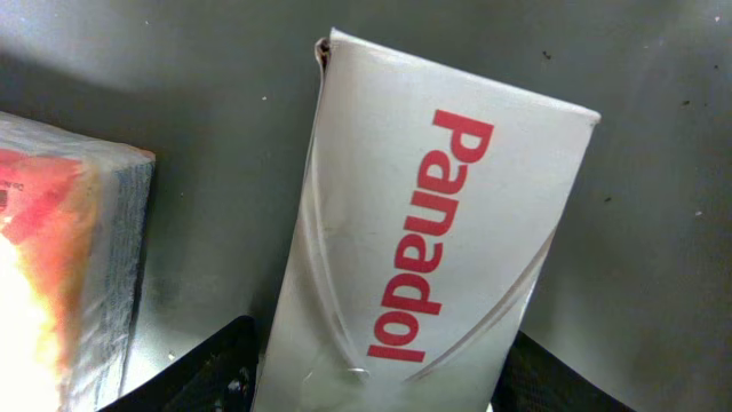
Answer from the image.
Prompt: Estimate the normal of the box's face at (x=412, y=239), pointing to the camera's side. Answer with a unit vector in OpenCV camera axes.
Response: (0.08, 0.22, -0.97)

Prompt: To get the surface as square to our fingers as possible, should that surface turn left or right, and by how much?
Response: Turn it 5° left.

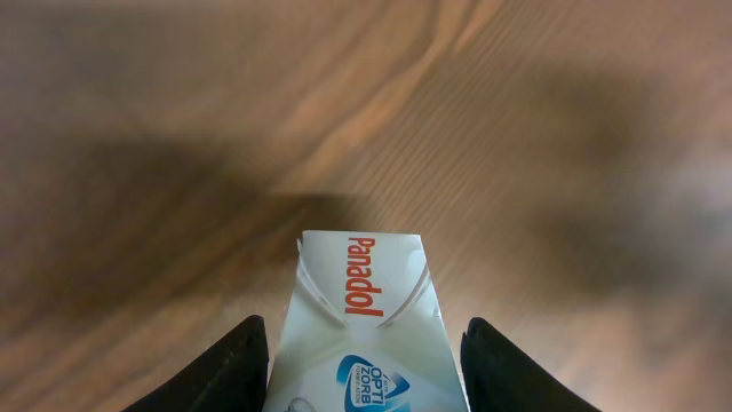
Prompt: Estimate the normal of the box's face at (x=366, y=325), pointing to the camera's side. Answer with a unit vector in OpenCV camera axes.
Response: (-0.06, -0.83, -0.55)

